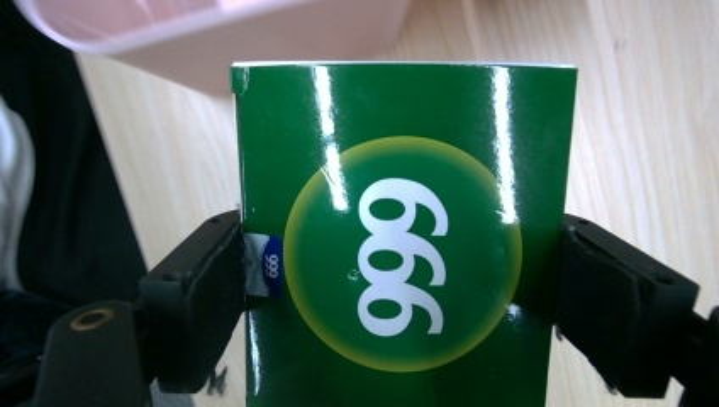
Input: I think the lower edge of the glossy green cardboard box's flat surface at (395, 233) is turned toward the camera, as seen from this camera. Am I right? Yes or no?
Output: no
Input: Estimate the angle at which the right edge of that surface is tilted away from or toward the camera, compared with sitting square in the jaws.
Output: 2 degrees toward
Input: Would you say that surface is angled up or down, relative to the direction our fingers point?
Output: up
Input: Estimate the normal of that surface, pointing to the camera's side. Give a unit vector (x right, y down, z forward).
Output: x=-0.03, y=0.14, z=-0.99
